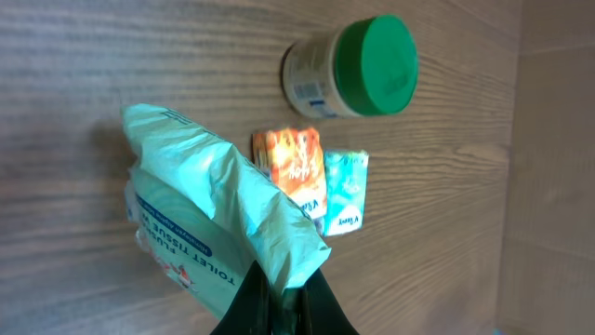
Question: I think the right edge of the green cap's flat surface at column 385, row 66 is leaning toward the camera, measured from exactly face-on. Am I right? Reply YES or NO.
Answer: NO

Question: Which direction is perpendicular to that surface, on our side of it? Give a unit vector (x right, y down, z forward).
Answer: x=0.57, y=0.09, z=-0.81

